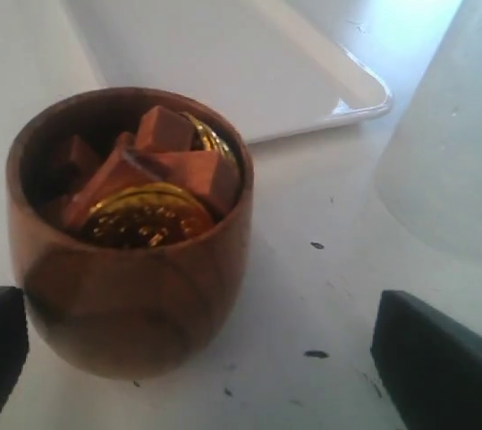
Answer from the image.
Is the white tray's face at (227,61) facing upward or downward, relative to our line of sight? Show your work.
Normal (right, down, forward): [0.18, -0.67, -0.72]
Result: up

